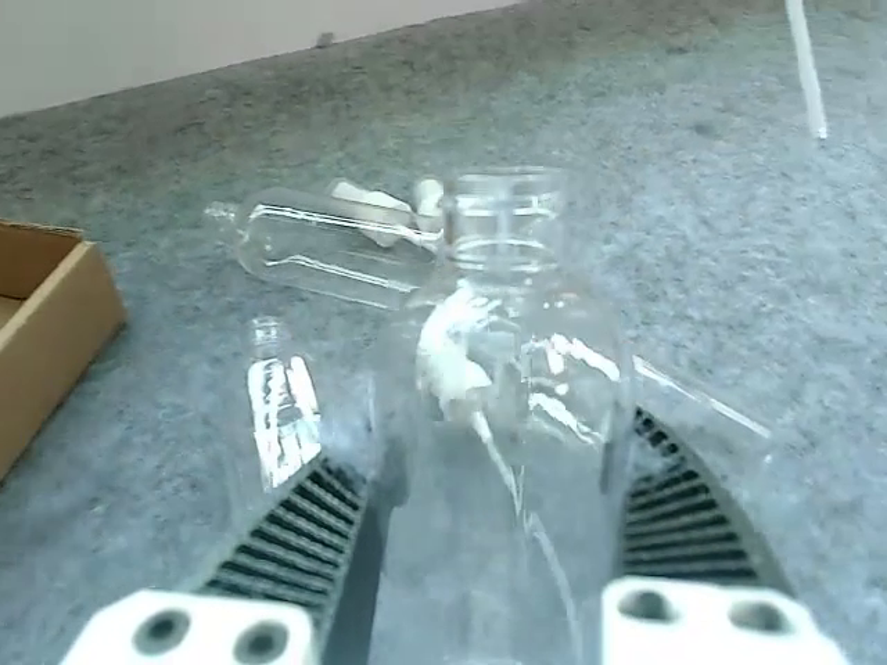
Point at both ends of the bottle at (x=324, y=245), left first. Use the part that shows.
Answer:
(x=204, y=222) and (x=434, y=266)
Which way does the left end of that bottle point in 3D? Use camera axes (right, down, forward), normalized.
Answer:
[-0.95, -0.21, 0.25]
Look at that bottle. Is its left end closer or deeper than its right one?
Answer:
deeper
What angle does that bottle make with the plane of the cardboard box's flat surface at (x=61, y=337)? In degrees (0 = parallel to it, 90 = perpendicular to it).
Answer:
81 deg
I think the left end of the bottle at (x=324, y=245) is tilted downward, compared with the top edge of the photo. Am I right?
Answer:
no
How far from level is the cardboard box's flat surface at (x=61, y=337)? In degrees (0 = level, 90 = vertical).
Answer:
88 deg
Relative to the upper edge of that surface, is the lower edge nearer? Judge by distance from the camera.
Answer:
no
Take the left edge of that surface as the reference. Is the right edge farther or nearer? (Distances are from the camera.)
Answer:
farther
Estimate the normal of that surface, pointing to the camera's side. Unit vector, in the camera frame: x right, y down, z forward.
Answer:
[0.98, 0.19, -0.09]
